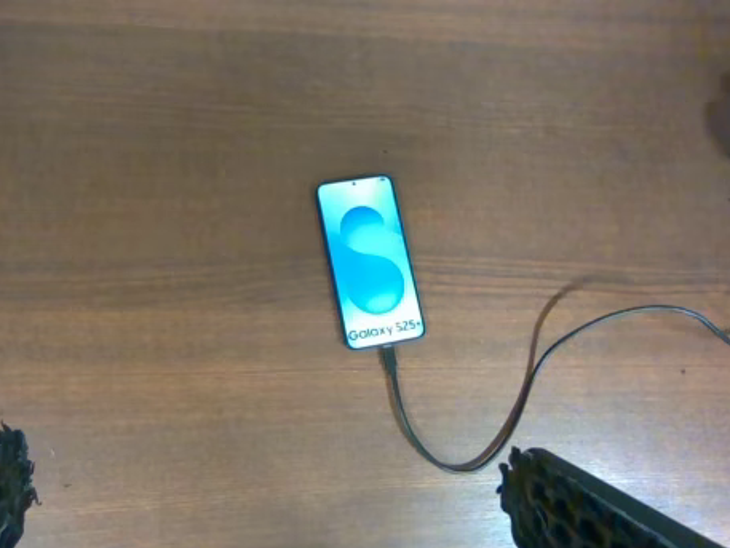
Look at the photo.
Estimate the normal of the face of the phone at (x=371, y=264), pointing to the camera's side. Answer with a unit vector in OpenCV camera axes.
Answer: [0.27, -0.17, -0.95]
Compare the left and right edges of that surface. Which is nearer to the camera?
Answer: the left edge
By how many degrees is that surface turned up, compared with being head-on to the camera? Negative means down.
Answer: 12
